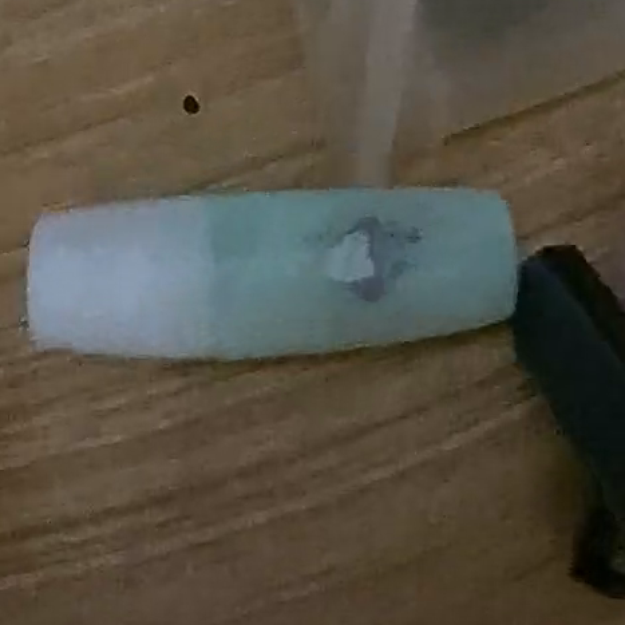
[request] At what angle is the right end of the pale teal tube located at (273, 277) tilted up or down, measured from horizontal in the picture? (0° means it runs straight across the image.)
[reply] Up by 3°.
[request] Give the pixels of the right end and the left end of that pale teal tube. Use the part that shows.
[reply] (521, 257) and (24, 282)
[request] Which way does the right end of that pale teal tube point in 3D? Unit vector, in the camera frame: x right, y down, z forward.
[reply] x=1.00, y=-0.05, z=0.03
